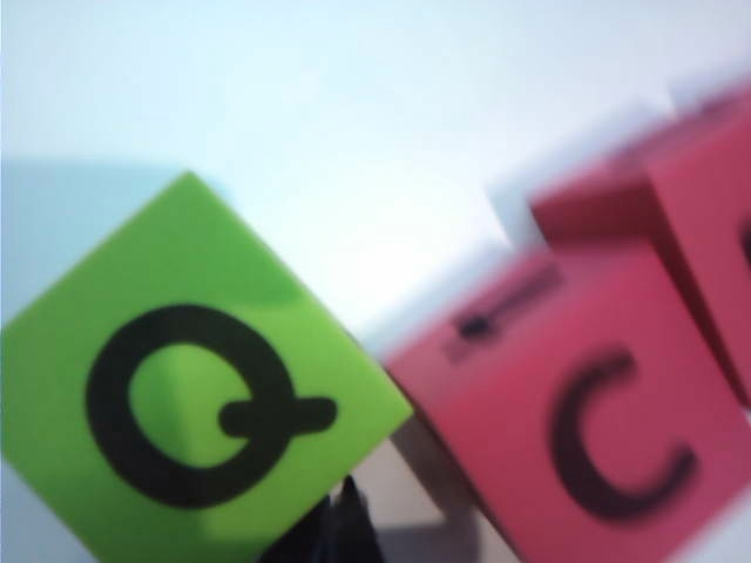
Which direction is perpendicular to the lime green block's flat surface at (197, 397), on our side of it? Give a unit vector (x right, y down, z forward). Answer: [0.09, 0.02, -1.00]
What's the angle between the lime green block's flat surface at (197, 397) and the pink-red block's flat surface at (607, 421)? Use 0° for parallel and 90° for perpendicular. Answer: 4 deg.
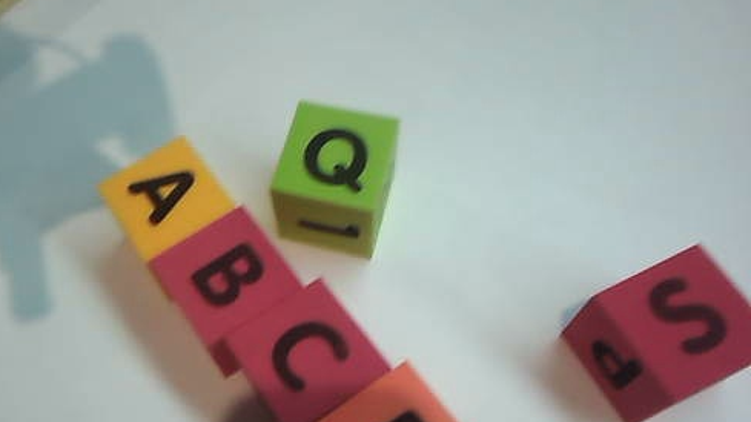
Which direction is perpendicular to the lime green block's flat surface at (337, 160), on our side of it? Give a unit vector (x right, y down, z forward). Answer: [0.02, -0.48, -0.88]
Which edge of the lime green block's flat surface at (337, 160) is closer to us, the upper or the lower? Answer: Lower.
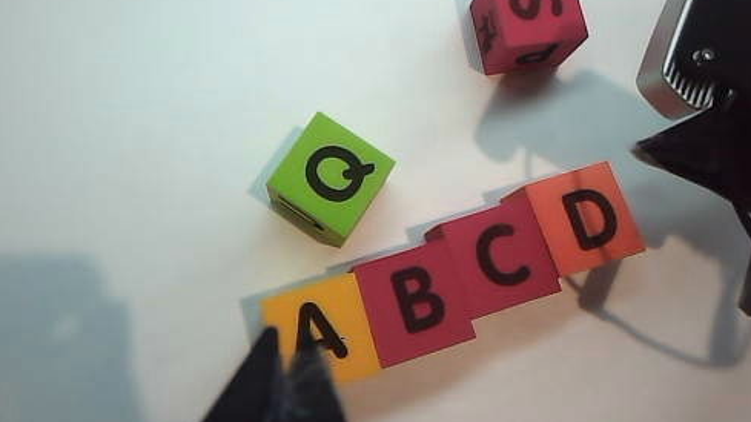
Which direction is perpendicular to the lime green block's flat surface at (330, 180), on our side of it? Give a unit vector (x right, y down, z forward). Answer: [0.10, -0.13, -0.99]
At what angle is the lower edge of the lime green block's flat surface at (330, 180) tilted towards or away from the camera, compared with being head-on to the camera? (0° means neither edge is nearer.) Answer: 10 deg towards.
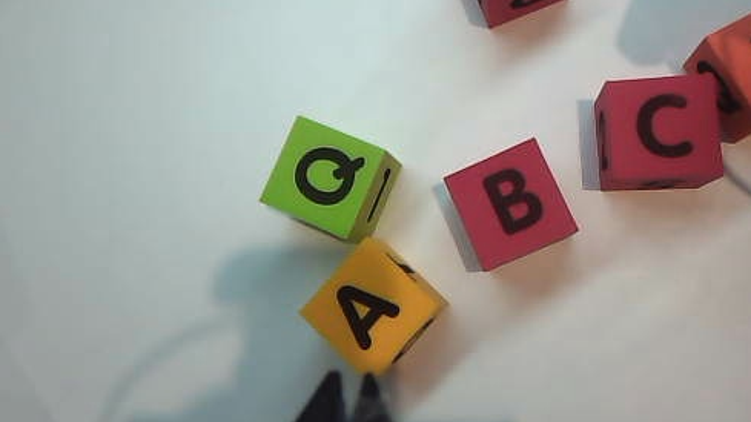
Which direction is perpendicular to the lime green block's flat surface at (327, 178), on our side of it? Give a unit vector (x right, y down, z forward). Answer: [-0.20, -0.07, -0.98]
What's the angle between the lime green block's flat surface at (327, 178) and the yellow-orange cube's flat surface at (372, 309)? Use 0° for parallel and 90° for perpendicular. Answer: 1 deg.
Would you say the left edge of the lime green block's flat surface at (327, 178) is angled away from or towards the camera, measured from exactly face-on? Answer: Away.
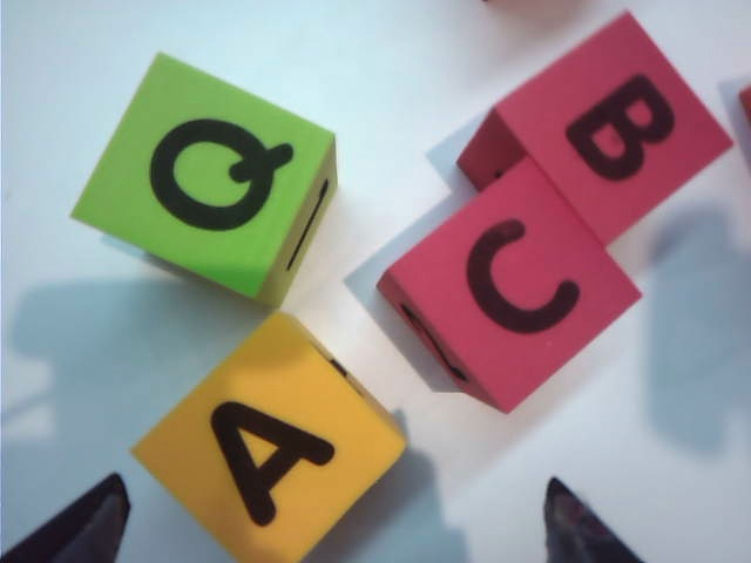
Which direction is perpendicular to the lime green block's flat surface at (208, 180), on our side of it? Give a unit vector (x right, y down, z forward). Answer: [0.07, -0.08, -0.99]
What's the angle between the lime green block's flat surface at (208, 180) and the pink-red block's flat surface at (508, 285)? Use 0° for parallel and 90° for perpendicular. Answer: 1 deg.
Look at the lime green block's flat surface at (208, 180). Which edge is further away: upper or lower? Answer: Upper.
